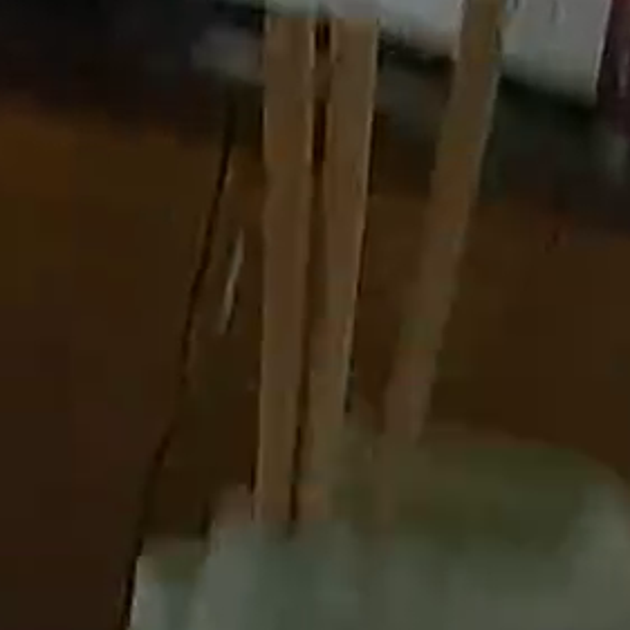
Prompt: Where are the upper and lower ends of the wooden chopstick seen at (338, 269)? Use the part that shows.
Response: (348, 19) and (316, 521)

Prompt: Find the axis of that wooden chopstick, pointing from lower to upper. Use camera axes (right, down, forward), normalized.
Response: x=0.06, y=-0.79, z=-0.61

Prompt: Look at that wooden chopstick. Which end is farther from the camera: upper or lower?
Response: Lower.

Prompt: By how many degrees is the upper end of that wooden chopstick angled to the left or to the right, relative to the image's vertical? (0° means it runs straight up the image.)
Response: 4° right.

